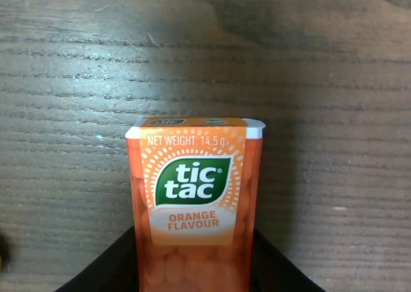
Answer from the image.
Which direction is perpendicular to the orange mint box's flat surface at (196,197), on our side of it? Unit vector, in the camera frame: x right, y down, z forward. x=0.06, y=0.19, z=-0.98
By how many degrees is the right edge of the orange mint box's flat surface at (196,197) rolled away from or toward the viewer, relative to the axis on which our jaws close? 4 degrees away
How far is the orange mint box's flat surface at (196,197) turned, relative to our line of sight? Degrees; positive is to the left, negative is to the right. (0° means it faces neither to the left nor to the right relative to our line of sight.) -2
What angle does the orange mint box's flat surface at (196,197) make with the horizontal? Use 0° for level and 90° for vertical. 4 degrees
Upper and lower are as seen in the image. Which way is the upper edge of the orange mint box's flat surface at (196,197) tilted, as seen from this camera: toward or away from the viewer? toward
